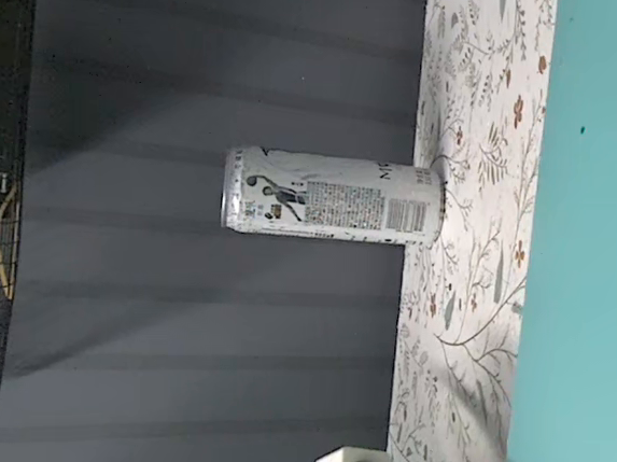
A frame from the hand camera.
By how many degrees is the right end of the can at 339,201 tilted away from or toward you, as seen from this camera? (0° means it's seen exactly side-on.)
Away by 7°
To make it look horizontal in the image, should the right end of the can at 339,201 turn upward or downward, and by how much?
Turn it up by 7°
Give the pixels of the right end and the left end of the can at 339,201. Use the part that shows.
442,214 and 223,186
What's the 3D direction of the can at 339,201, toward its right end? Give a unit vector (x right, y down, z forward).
x=0.99, y=0.11, z=0.09
